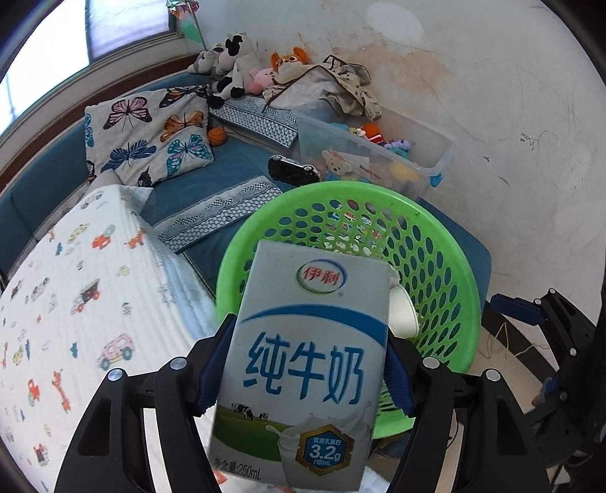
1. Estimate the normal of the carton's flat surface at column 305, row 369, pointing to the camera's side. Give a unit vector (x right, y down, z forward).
x=0.06, y=-0.55, z=-0.83
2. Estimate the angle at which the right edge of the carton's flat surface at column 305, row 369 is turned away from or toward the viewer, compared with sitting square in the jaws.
Away by 2°
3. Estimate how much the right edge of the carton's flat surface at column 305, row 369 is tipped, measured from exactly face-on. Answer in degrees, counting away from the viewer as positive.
4
